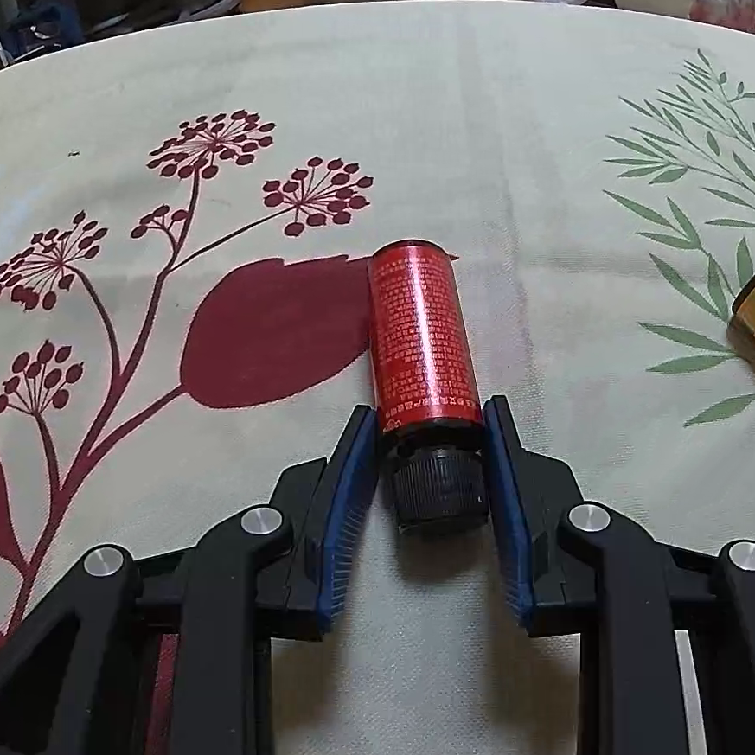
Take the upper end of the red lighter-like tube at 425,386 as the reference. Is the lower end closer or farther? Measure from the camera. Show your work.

Ends: lower 446,531; upper 405,240
Axis, upper to lower (right, down, forward): x=0.07, y=0.87, z=-0.48
Result: closer

